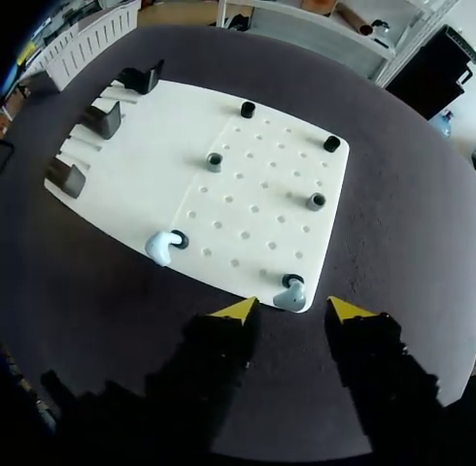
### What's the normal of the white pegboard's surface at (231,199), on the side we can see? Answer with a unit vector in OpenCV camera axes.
x=0.03, y=-0.20, z=-0.98

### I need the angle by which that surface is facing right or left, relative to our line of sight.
0 deg

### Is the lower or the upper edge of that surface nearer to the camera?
Lower

